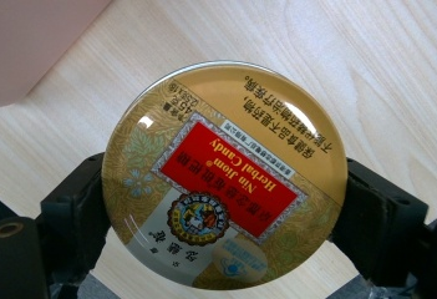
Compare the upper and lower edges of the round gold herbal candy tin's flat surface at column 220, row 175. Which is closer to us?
The upper edge.
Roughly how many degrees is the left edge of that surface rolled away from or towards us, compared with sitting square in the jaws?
2° away from us.
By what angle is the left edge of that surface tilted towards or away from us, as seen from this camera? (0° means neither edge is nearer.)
4° towards us.
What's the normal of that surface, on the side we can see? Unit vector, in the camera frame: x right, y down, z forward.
[0.06, 0.26, -0.96]
